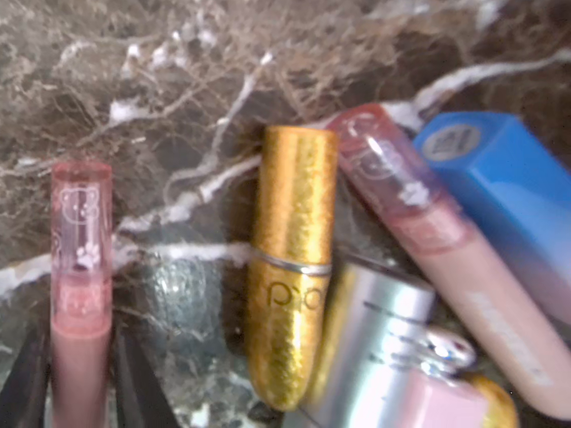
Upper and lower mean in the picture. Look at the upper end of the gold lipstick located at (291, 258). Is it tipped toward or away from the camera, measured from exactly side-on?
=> Toward.
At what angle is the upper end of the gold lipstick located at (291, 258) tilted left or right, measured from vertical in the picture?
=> 6 deg right.
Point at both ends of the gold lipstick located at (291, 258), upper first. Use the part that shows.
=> (304, 128) and (276, 409)
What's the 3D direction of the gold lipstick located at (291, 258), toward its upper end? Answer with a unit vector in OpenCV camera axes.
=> x=0.14, y=-0.97, z=-0.20
